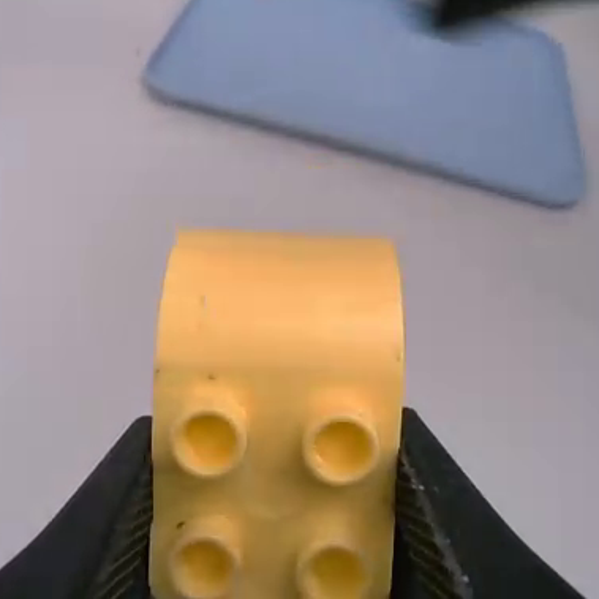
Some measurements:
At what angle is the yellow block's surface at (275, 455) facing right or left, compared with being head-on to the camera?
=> 2° right
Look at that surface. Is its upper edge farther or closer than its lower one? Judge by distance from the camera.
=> closer
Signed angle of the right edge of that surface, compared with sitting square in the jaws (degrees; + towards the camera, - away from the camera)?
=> -1
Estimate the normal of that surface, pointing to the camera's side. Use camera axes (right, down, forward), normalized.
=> (0.07, 0.15, -0.99)
